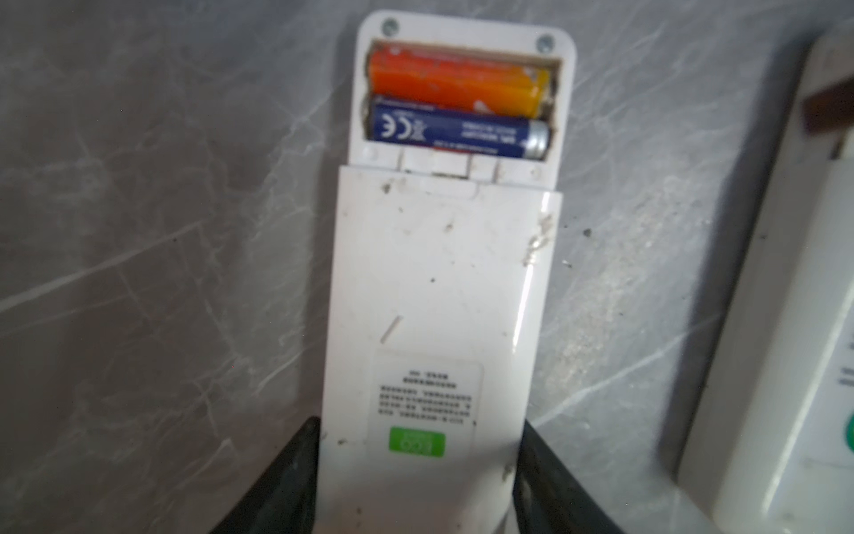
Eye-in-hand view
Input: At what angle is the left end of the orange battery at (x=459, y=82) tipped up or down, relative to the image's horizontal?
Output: up by 10 degrees
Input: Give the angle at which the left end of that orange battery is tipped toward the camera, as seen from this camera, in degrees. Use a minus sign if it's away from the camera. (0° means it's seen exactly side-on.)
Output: 0
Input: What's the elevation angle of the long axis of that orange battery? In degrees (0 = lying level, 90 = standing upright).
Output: 0 degrees
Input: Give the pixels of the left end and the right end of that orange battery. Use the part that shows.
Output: (x=368, y=65) and (x=551, y=99)
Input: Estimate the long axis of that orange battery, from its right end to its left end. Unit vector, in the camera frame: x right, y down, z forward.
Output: (-0.98, -0.19, -0.01)
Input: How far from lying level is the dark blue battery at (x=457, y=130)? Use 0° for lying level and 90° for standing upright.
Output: 1 degree
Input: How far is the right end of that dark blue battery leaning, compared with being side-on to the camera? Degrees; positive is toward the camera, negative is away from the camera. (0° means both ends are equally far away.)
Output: -3
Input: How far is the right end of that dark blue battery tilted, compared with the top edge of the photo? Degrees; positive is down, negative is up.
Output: 8
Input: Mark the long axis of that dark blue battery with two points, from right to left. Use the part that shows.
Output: (x=547, y=144) and (x=369, y=117)
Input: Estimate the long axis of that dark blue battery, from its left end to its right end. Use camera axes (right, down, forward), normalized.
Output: (0.99, 0.15, 0.01)
